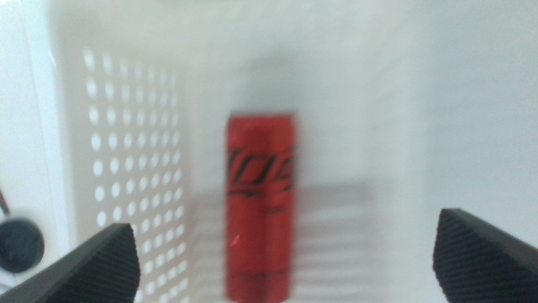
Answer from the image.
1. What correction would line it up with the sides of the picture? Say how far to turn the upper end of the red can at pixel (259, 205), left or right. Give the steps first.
Ends: upper (259, 114); lower (258, 302)
Result: Turn it left by 1 degree.
